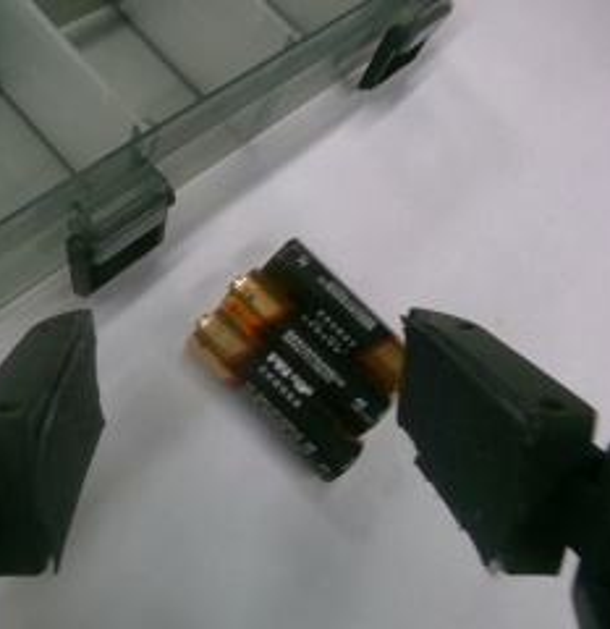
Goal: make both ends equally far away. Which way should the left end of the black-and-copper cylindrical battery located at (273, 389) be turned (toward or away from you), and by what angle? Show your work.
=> Ends: left (201, 319); right (350, 464)
Axis, right to left (right, down, forward): (-0.72, -0.69, -0.03)
Result: turn it 5° away from me
